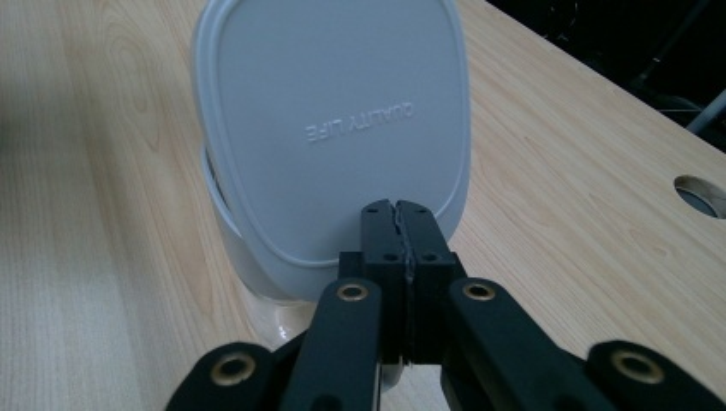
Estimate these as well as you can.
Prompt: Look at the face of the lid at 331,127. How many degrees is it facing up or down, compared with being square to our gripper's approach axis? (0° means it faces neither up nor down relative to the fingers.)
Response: 2 degrees up.

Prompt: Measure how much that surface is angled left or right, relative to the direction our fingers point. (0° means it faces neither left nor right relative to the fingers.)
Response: 27 degrees right.

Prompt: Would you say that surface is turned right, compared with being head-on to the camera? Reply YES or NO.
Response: YES

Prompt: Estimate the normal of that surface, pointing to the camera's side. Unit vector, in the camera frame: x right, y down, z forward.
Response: (0.46, 0.25, -0.85)

